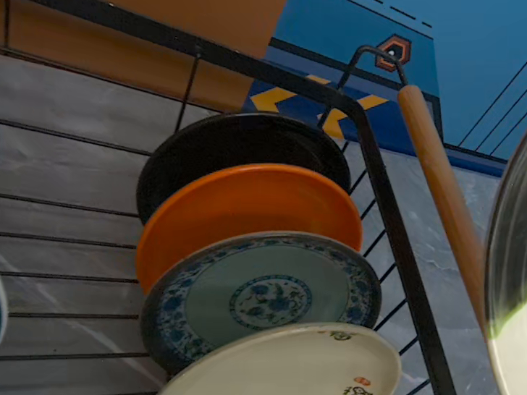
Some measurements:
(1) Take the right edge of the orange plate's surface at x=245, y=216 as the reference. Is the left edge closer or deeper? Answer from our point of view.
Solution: closer
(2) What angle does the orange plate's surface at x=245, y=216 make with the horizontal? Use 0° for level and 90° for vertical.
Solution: 76°
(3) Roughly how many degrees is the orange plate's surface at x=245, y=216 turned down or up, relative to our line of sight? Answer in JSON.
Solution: {"direction": "down", "degrees": 38}
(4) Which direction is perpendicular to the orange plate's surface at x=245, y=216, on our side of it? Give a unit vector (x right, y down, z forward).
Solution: (0.17, 0.59, -0.79)
